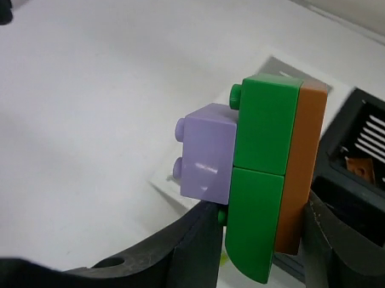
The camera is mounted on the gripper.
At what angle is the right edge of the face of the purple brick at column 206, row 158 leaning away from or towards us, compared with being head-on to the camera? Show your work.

Normal (right, down, forward): (-0.33, 0.24, -0.91)
Result: 18° towards us

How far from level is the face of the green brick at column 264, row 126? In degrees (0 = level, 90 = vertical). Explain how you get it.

Normal (right, down, forward): (-0.33, 0.26, -0.91)
Up: (-0.20, -0.45, -0.87)
Result: 42°

